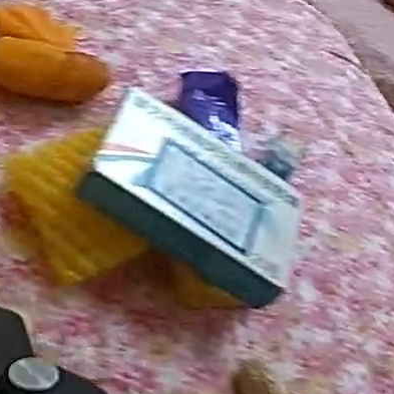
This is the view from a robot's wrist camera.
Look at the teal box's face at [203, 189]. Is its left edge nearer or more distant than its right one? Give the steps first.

Normal (right, down, forward): x=0.51, y=-0.49, z=-0.71
Result: Nearer.

